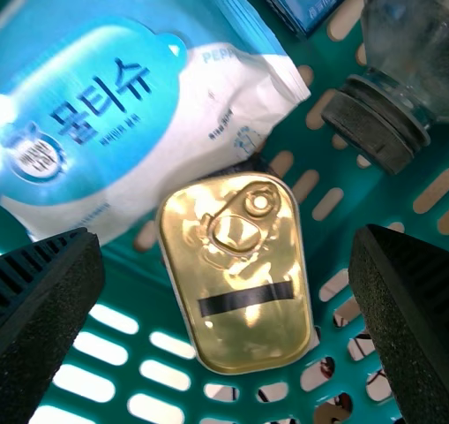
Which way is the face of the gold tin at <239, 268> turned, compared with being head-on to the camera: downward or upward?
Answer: Downward
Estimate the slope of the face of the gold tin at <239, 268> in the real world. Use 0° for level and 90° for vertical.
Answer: 1°
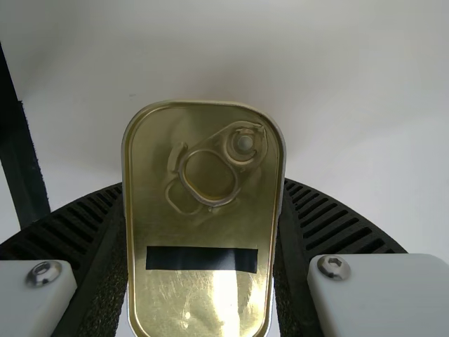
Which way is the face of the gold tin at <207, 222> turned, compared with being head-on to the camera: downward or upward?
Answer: Downward
